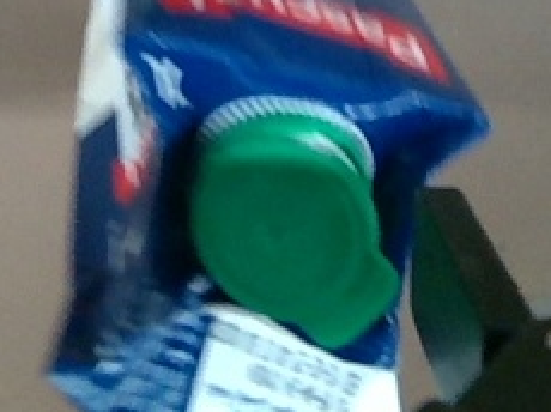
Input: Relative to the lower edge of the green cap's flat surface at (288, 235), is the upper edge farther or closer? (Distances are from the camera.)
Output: Closer.
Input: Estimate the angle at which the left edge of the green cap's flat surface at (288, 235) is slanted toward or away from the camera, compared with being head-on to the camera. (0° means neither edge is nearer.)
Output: 4° toward.
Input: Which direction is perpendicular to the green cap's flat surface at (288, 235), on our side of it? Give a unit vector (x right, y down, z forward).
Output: [0.05, 0.42, -0.90]
